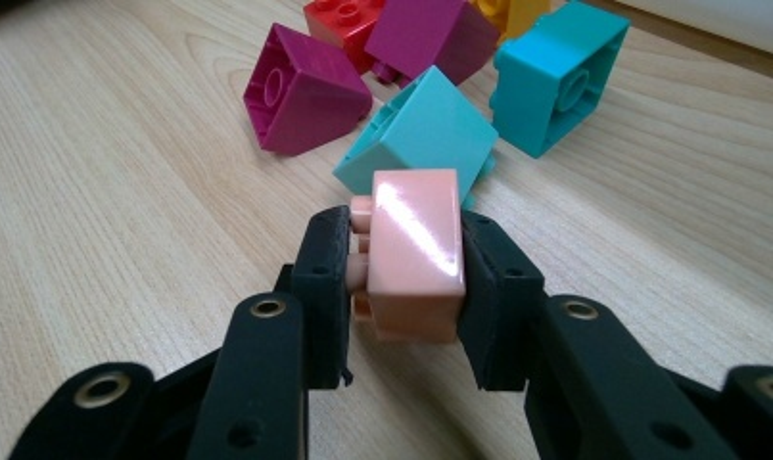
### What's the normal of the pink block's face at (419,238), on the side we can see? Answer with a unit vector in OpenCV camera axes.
[-0.05, -0.42, -0.91]

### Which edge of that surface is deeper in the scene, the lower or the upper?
Upper

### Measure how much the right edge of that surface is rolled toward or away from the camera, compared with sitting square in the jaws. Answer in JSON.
{"direction": "toward", "degrees": 6}

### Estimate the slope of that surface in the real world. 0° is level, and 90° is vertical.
8 deg

